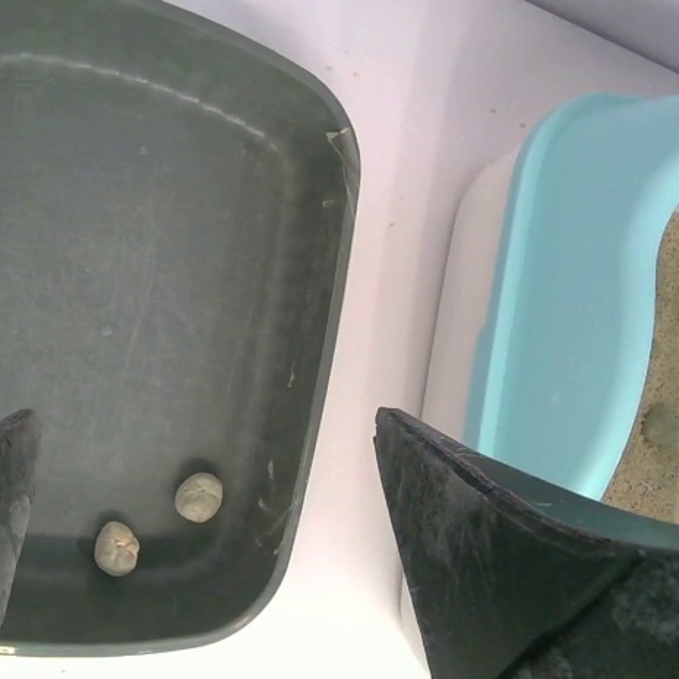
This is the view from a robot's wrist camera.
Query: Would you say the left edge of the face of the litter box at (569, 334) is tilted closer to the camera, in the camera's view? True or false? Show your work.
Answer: Normal (right, down, forward): [-0.67, -0.16, -0.72]
Result: false
